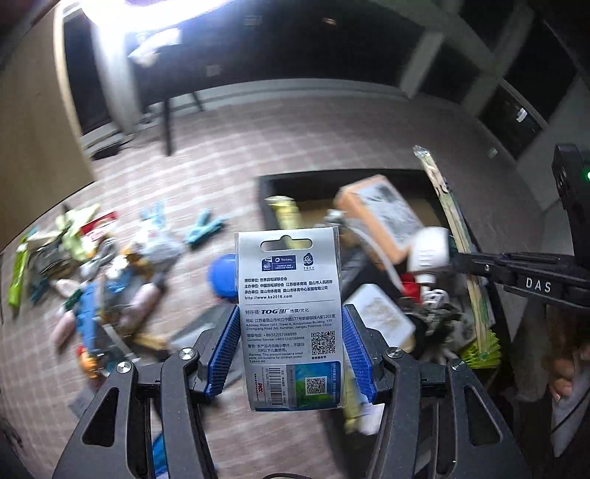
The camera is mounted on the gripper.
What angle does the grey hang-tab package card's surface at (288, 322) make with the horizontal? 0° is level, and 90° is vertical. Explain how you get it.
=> Normal (right, down, forward): (0.05, -0.27, -0.96)
Up: (0.18, -0.47, -0.87)
Result: 14°.
